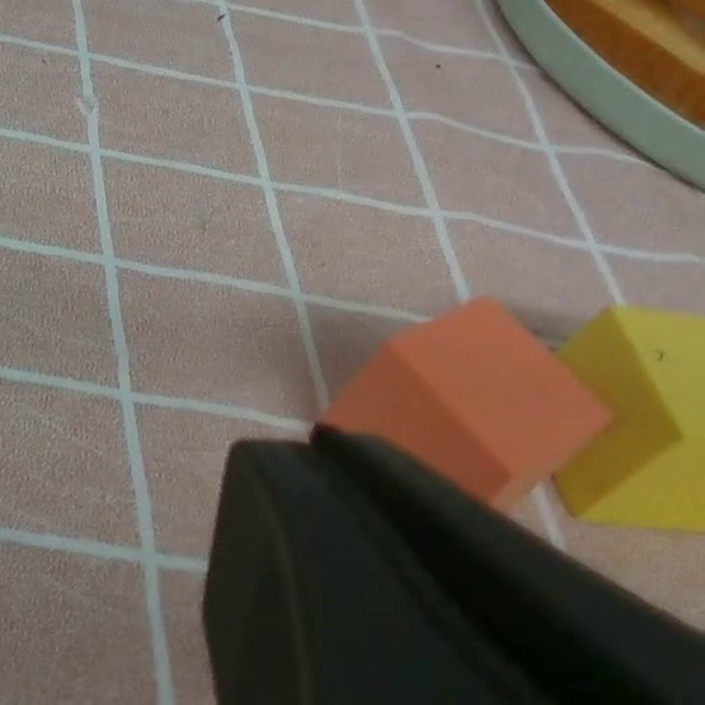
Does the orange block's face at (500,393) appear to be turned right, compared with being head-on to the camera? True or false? true
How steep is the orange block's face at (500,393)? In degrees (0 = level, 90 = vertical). 2°
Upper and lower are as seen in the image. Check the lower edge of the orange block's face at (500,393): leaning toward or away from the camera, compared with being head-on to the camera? toward
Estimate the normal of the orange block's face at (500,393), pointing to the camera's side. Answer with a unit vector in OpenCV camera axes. x=0.48, y=-0.57, z=-0.67
